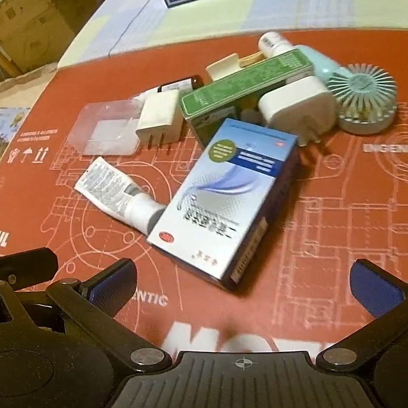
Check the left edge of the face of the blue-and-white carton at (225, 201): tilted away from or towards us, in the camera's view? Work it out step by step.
Normal (right, down, forward): [-0.33, -0.46, -0.82]
Result: away from us

